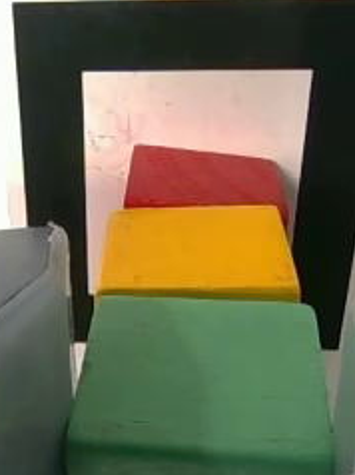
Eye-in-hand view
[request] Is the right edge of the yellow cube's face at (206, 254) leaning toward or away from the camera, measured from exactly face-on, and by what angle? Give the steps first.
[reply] Normal (right, down, forward): x=-0.04, y=-0.88, z=-0.46
Result: Toward by 2 degrees.
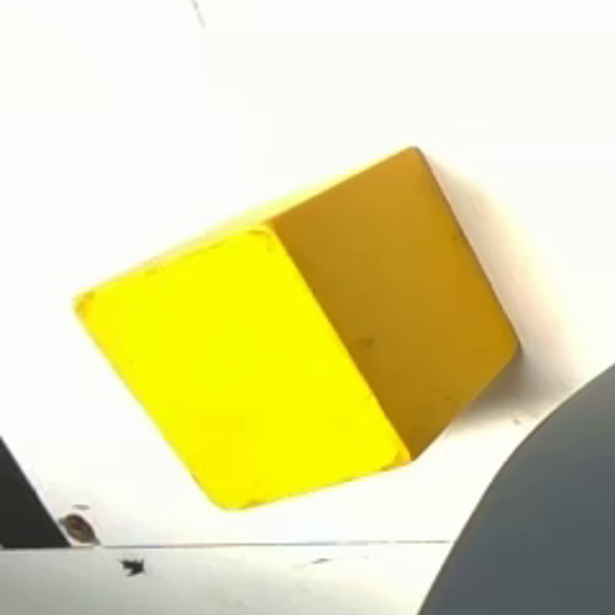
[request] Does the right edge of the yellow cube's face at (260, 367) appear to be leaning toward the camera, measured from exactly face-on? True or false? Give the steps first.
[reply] Normal (right, down, forward): x=-0.53, y=0.41, z=-0.75
Result: True.
